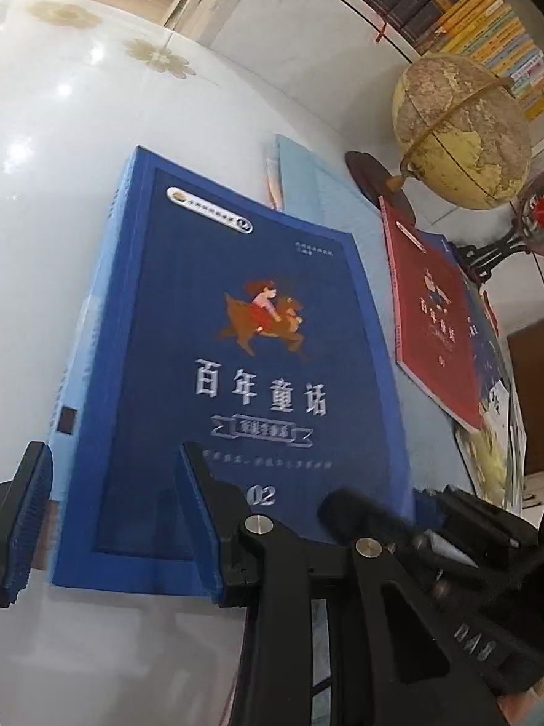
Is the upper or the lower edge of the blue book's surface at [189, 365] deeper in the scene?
upper
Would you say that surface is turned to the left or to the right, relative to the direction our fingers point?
right
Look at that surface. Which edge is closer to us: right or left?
left
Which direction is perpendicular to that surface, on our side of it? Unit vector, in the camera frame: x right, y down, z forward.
[0.58, -0.37, -0.73]
